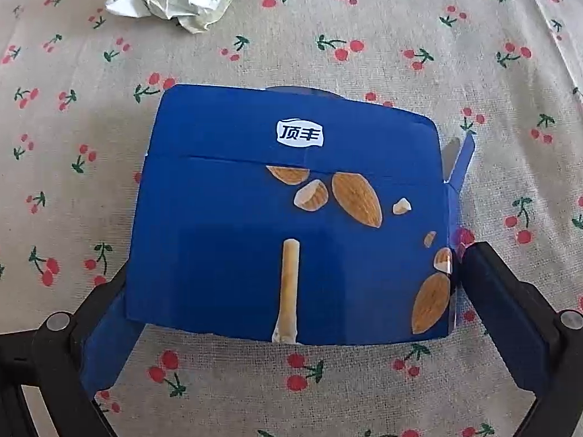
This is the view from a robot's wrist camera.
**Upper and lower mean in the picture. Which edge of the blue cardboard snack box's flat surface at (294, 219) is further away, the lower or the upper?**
Upper.

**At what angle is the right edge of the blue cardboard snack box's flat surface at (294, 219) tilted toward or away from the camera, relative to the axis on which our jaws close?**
Away by 4 degrees.

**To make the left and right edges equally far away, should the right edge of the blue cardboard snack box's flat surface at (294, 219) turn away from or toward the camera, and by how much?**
Turn it toward the camera by 1 degree.

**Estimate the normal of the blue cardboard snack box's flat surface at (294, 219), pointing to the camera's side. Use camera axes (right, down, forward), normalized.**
[0.02, -0.21, -0.98]

